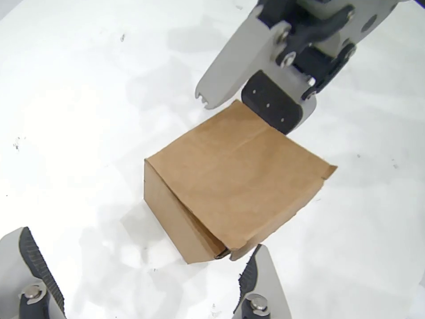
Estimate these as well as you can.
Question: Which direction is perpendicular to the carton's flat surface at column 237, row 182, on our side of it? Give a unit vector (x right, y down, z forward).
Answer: (0.13, -0.63, -0.77)

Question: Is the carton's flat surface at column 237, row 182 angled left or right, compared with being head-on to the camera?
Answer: right

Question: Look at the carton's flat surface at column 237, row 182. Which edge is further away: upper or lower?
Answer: the upper edge

